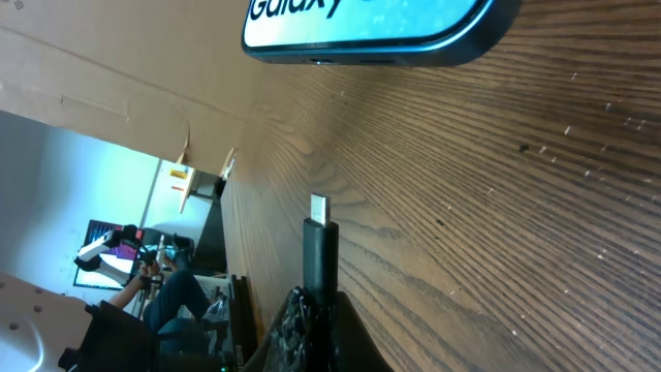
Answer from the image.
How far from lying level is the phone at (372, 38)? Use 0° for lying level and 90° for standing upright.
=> 20°
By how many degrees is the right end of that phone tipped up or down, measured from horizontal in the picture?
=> 1° up
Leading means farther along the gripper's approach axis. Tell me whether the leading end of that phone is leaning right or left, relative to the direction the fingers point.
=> Left
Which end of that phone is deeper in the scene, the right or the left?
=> The left end
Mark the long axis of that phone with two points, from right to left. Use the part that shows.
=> (514, 36) and (242, 41)
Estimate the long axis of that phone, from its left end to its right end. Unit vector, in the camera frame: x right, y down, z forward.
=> [0.66, 0.29, -0.70]
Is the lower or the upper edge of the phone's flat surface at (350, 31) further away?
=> The upper edge
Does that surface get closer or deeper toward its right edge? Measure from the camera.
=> Closer
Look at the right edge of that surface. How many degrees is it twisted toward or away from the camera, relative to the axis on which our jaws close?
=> 47° toward the camera
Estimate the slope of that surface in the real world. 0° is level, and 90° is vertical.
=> 20°
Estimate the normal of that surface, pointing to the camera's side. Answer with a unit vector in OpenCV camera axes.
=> [-0.73, -0.08, -0.68]
